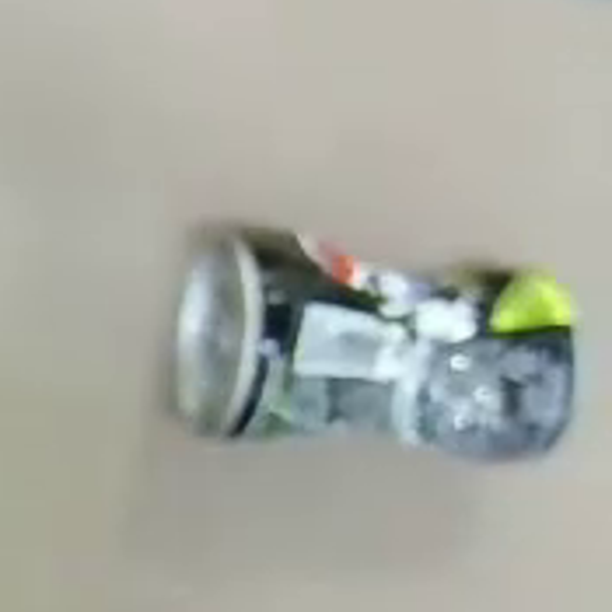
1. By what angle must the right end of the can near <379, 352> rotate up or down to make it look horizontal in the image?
Turn it up by 8 deg.
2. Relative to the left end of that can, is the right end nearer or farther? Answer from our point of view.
Farther.
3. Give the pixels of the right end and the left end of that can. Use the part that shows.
<576, 382> and <177, 324>
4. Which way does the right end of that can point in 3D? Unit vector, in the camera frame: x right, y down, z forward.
[0.89, 0.12, 0.44]
